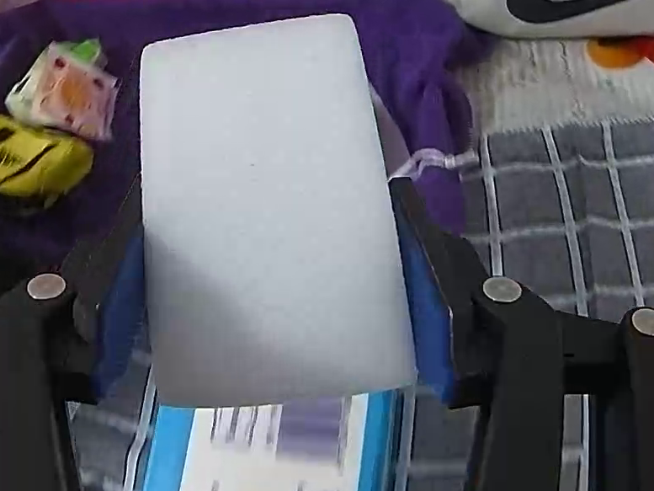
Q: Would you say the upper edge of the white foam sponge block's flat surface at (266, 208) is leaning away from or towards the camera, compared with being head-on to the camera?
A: Away
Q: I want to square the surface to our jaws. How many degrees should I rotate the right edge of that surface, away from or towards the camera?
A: Turn it away from the camera by 5 deg
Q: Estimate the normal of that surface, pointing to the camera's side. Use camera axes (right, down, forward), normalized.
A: x=0.01, y=-0.18, z=-0.98
